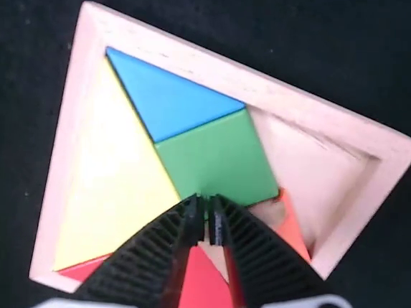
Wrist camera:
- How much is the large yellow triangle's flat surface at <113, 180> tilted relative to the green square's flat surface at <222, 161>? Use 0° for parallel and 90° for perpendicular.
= 3 degrees
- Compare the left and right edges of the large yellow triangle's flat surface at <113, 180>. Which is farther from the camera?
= left
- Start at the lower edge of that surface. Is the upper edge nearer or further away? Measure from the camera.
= nearer
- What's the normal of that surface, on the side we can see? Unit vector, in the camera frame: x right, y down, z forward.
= x=-0.08, y=0.33, z=-0.94
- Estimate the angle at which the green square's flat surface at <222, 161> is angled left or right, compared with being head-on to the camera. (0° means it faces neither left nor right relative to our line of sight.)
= left by 2 degrees
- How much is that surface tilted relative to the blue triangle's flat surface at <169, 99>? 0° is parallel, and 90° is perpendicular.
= 3 degrees
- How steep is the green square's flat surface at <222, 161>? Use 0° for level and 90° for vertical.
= 1 degree
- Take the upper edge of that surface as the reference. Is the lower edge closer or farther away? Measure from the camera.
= farther away
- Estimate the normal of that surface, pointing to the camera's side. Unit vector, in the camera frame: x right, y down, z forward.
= x=-0.08, y=0.37, z=-0.92
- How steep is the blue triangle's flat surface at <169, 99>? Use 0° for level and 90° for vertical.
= 1 degree
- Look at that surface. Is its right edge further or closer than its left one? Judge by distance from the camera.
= closer
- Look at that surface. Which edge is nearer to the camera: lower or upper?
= upper
